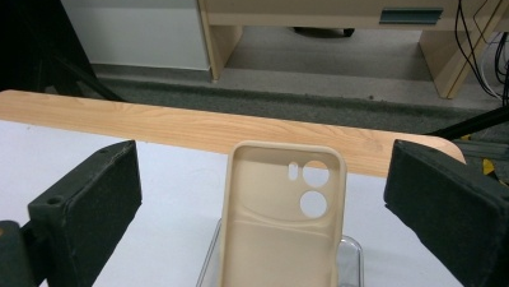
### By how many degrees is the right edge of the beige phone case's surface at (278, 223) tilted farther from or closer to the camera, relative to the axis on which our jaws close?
closer to the camera by 12°

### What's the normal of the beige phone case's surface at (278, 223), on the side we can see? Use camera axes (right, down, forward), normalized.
[-0.14, -0.11, -0.98]

